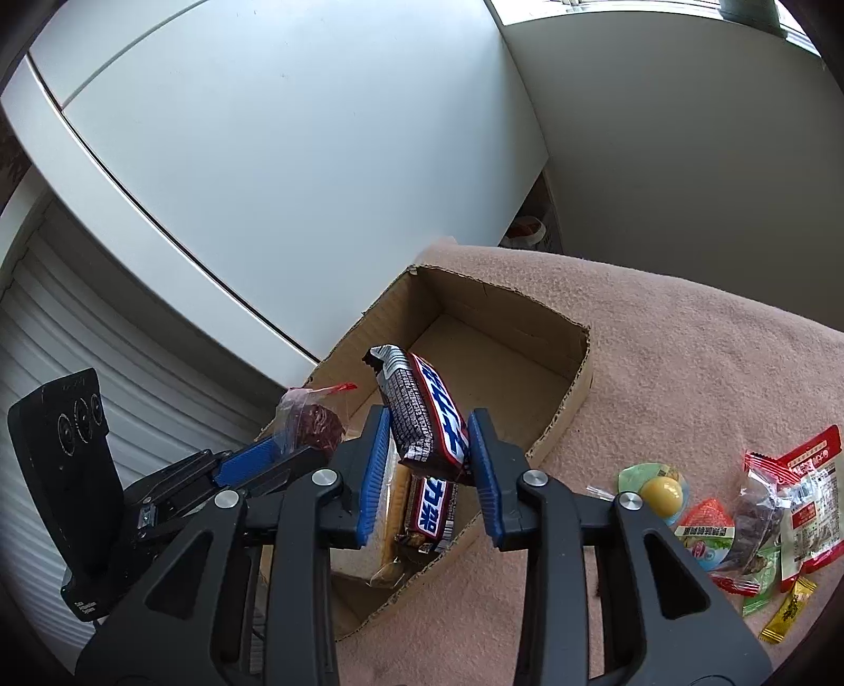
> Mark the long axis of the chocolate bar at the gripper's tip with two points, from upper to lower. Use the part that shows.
(x=390, y=340) and (x=452, y=485)
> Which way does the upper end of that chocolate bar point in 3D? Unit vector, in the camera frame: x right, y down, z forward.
[-0.32, -0.60, 0.73]
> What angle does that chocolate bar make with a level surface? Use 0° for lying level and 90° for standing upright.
4 degrees
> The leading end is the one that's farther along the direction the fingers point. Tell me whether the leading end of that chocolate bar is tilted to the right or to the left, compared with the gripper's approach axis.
To the left
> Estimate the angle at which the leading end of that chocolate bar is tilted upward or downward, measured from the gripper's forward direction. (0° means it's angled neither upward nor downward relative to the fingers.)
Upward by 23 degrees
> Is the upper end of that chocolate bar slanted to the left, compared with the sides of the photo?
Yes
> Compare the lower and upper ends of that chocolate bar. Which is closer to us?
The lower end
